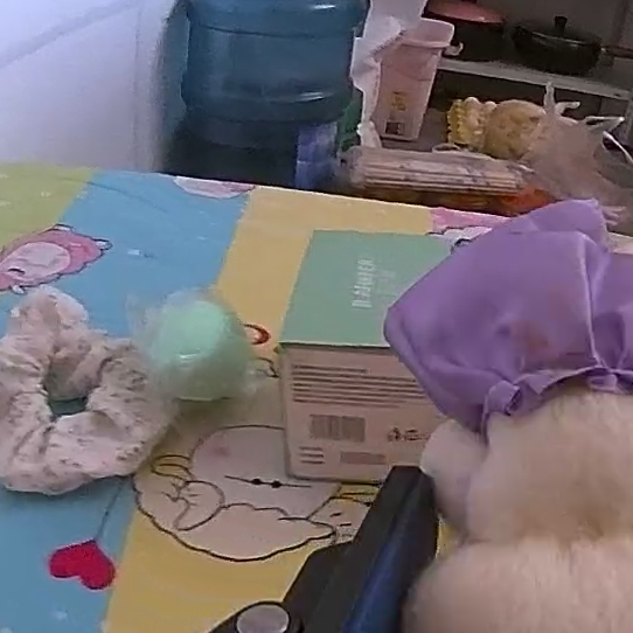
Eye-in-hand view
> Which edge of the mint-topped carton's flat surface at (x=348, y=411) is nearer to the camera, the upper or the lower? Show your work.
Normal (right, down, forward): (-0.13, 0.51, -0.85)
Result: upper
